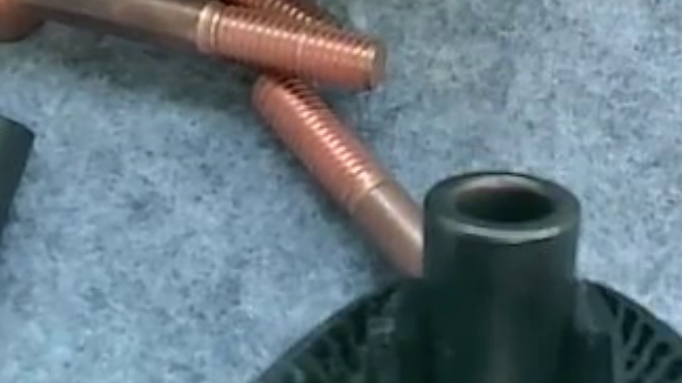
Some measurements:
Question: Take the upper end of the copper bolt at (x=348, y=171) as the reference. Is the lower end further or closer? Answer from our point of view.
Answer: closer

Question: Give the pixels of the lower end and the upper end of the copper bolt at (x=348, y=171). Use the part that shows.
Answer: (x=429, y=264) and (x=264, y=75)

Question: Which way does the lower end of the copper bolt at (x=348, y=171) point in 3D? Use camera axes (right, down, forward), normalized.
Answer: x=0.60, y=0.71, z=-0.35

